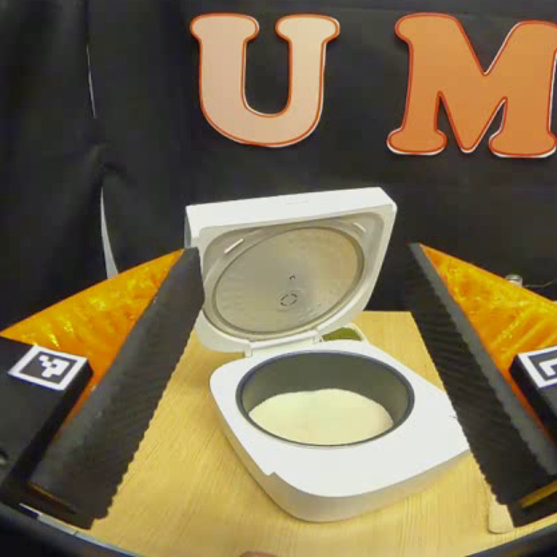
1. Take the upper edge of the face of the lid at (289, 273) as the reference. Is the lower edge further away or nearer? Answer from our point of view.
further away
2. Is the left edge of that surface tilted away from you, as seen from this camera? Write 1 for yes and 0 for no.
0
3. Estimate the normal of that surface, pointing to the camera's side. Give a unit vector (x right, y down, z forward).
(0.38, 0.62, -0.68)
